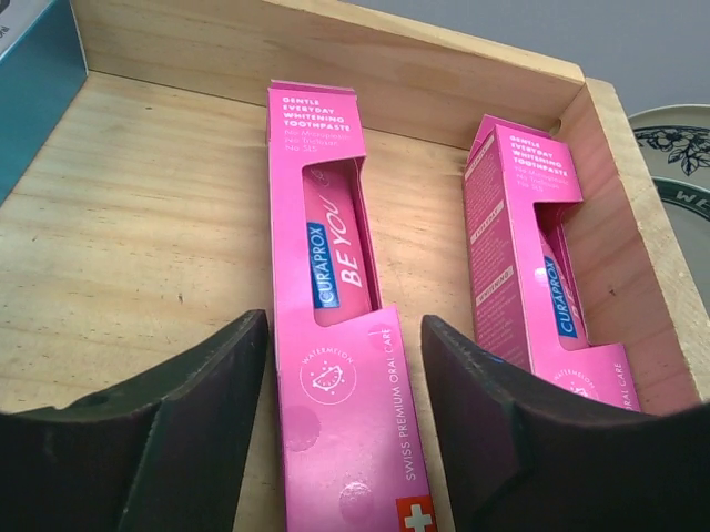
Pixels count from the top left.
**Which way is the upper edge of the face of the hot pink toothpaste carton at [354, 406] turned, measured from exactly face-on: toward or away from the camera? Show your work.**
Normal (right, down, forward): [0.24, -0.48, -0.85]
Result: away

